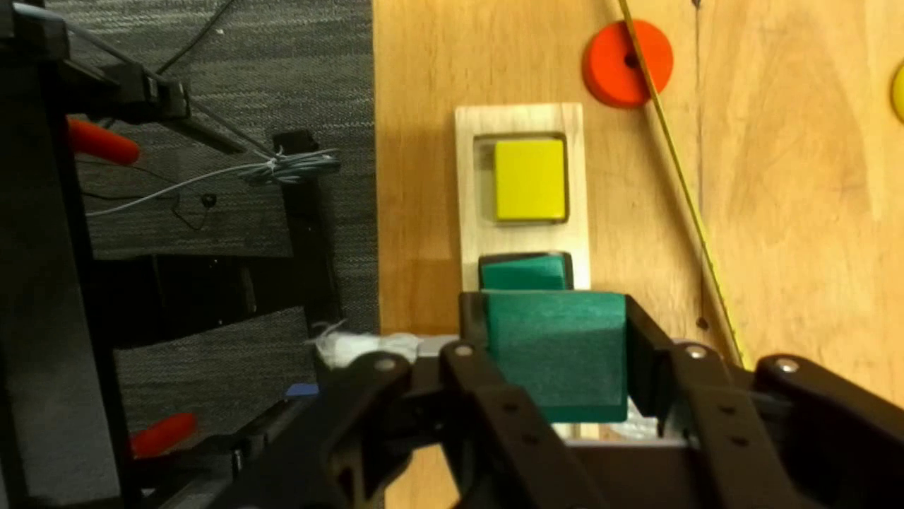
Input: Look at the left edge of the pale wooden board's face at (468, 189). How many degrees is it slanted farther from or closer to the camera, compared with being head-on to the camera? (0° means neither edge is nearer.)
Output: closer by 2 deg
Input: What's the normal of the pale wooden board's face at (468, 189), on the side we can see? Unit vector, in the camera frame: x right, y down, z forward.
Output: x=0.00, y=0.02, z=-1.00
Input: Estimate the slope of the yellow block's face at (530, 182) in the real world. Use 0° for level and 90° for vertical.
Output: 1 deg
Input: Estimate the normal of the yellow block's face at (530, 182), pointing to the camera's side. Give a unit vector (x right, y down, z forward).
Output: x=0.01, y=-0.02, z=-1.00
